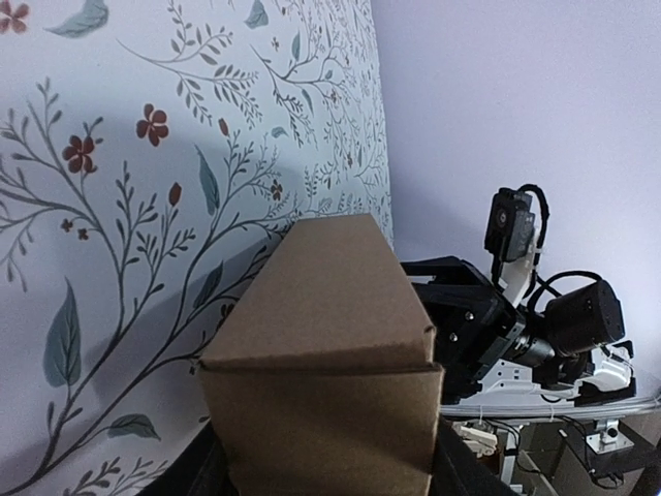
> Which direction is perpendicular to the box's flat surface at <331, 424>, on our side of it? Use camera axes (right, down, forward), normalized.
[0.00, 0.22, -0.98]
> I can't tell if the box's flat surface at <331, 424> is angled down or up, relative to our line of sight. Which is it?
Down
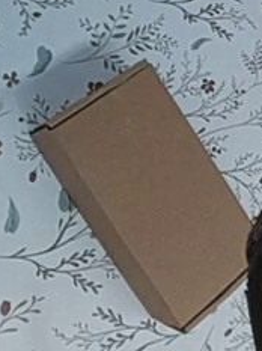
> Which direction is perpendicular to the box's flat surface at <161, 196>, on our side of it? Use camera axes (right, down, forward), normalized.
[0.39, -0.05, -0.92]
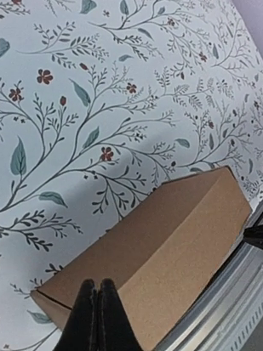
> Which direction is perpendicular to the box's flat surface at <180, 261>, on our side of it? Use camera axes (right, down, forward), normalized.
[0.55, -0.27, -0.79]
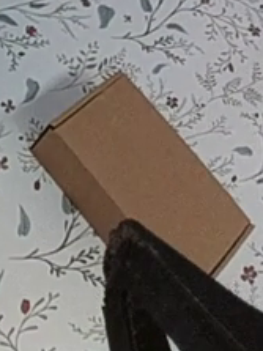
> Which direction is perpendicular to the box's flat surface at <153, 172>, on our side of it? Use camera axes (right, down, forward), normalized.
[0.45, -0.33, -0.83]
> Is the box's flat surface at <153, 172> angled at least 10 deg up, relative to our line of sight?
Yes
